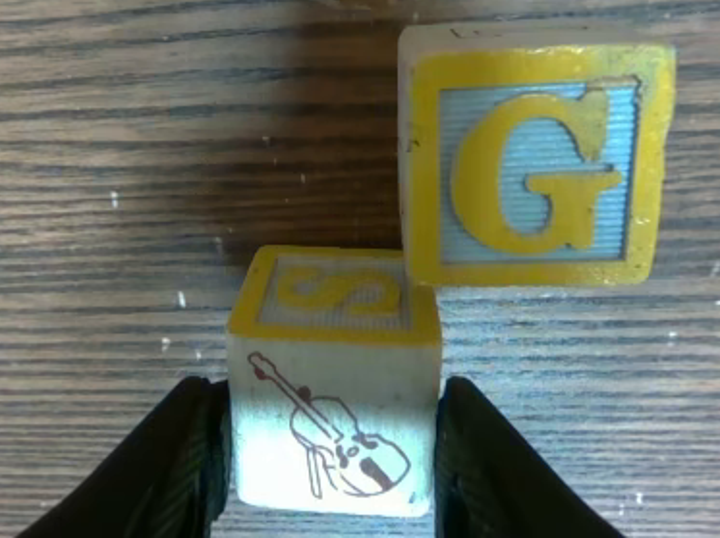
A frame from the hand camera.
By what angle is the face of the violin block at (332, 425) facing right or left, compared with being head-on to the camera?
4° left
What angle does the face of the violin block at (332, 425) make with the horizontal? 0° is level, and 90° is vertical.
1°
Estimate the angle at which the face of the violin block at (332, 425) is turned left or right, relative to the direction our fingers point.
5° left
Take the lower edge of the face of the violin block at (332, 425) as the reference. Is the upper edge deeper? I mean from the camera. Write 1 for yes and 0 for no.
0
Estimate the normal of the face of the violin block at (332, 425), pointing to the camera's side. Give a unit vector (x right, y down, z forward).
x=-0.02, y=0.42, z=-0.91
